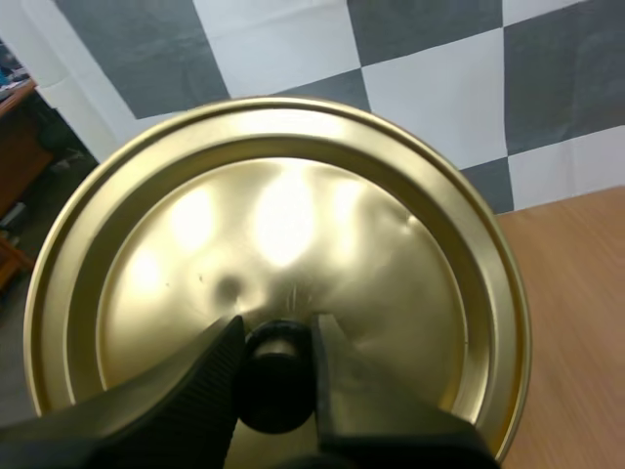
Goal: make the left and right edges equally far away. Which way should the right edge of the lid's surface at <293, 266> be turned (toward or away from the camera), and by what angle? turn it away from the camera by 5°
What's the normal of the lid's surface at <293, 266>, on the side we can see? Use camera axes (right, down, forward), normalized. [-0.03, 0.00, -1.00]
